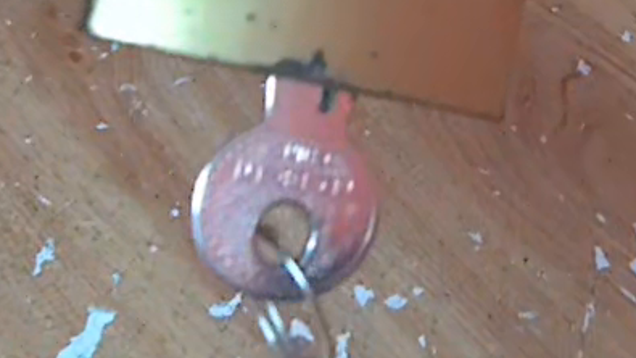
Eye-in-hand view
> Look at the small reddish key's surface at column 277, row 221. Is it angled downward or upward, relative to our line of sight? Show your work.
Normal (right, down, forward): [0.13, 0.15, -0.98]
Result: Downward.
